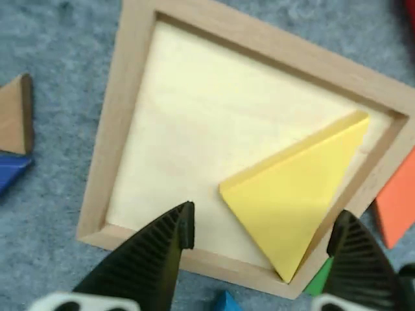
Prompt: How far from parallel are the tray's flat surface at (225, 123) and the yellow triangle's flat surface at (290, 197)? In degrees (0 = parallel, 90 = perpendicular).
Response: 2°.

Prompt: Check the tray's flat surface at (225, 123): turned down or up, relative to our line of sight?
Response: Down.

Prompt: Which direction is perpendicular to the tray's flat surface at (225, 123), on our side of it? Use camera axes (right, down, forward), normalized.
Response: [-0.03, 0.45, -0.89]

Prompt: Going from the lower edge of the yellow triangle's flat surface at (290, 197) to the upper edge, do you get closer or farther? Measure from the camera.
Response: Closer.

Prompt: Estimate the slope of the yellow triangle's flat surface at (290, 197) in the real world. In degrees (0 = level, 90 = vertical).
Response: 4°.

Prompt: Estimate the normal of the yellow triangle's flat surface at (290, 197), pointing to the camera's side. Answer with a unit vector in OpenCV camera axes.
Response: [0.01, 0.46, -0.89]

